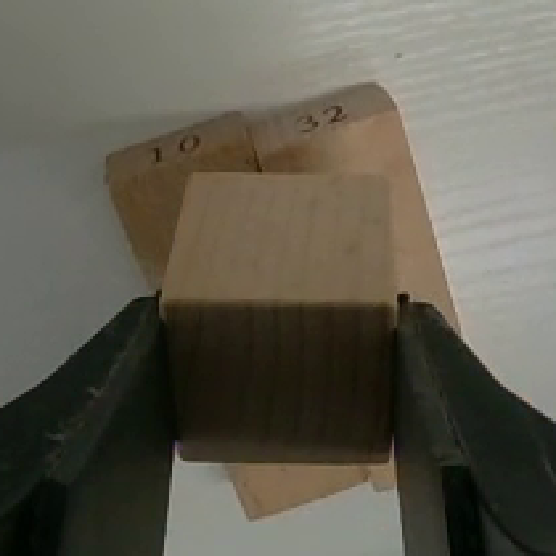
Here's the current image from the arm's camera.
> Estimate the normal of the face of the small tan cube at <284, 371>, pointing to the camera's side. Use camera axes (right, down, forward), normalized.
x=-0.09, y=0.45, z=-0.89
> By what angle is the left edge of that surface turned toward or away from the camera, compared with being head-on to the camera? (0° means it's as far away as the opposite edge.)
5° away
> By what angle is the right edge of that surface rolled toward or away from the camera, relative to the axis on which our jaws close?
3° toward
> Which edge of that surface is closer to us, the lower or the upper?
Upper
